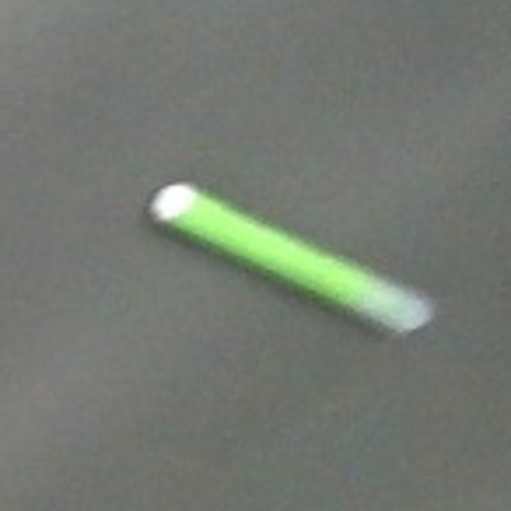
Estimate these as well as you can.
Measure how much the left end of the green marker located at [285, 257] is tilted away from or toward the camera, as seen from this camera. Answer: 37 deg toward
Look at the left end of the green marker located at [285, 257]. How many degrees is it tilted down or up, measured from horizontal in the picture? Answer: 25 deg up
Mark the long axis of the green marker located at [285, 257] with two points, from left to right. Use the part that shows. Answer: [154, 196] and [427, 324]
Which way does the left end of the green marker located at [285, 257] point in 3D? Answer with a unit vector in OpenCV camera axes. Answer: [-0.72, -0.38, -0.58]
